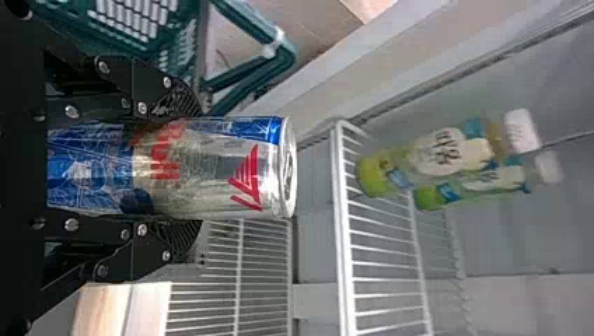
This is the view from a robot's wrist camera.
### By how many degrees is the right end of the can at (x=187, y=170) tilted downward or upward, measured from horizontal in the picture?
0°

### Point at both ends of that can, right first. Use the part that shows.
(x=297, y=170) and (x=46, y=170)

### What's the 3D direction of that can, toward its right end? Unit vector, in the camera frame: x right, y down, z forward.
x=1.00, y=0.00, z=-0.06

